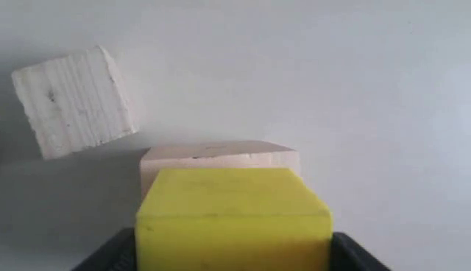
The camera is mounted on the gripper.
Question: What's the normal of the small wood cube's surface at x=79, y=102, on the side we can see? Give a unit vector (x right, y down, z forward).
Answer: (0.14, 0.04, -0.99)

